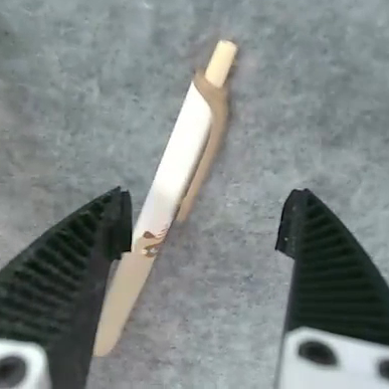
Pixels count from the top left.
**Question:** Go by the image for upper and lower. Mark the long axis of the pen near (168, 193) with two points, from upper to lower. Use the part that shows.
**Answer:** (235, 44) and (96, 356)

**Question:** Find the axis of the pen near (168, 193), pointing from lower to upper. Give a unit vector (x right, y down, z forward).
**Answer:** x=0.36, y=-0.75, z=-0.56

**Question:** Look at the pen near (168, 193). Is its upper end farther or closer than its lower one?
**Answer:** closer

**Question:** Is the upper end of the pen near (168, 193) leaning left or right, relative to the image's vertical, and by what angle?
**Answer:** right by 24 deg

